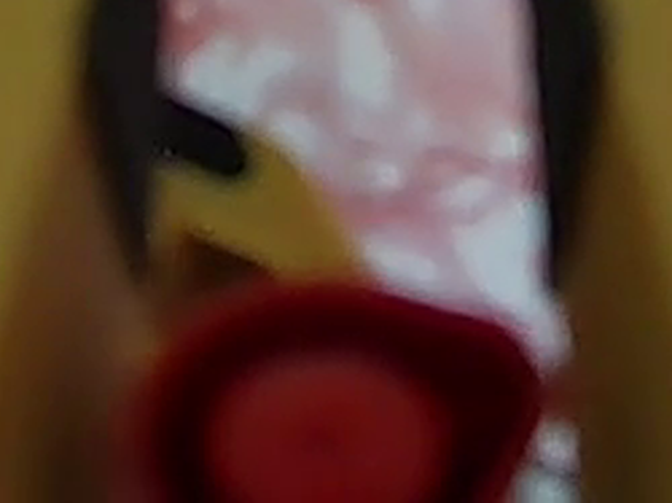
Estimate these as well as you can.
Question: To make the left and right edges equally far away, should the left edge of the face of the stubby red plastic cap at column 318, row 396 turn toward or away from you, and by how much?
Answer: turn it 4 degrees toward me

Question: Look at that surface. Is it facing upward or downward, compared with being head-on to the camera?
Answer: downward

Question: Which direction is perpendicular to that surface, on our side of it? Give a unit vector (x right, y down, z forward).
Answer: x=-0.05, y=0.27, z=-0.96

